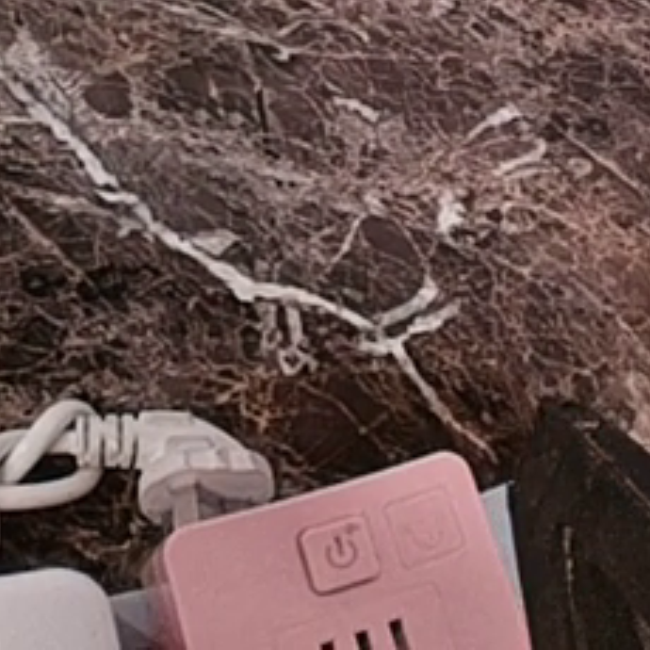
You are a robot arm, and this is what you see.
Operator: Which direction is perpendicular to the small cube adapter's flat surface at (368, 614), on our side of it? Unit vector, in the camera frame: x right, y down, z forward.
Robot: x=0.22, y=-0.35, z=-0.91
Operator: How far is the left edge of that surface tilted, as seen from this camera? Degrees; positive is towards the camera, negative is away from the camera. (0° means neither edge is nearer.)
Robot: 16
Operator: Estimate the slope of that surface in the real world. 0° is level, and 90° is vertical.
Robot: 1°
